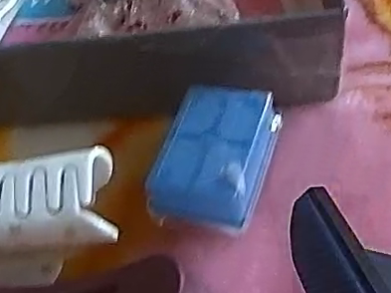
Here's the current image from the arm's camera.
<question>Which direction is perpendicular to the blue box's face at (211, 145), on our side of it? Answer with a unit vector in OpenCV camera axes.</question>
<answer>(-0.17, -0.59, -0.79)</answer>
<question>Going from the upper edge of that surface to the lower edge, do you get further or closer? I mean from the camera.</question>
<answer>Closer.</answer>
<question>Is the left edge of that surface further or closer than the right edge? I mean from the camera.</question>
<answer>Further.</answer>
